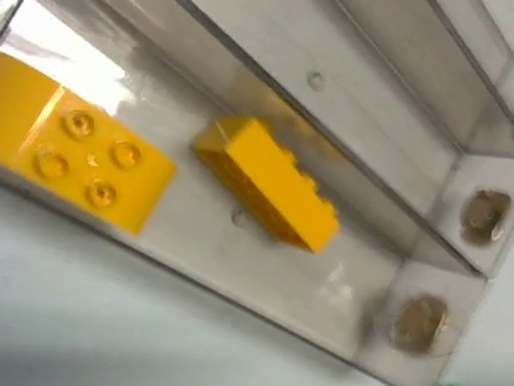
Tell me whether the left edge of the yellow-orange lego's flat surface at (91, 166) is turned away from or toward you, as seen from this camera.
toward me

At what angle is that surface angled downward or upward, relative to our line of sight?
2° downward

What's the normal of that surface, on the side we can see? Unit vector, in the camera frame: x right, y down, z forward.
(0.50, 0.07, -0.86)

